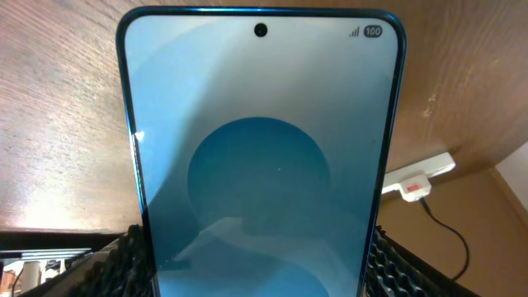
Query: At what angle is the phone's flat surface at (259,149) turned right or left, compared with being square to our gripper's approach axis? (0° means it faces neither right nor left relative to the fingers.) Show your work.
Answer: Normal (right, down, forward): x=0.00, y=0.34, z=-0.94
Fingers: x=0.00, y=-0.44, z=0.90
Result: 0°.
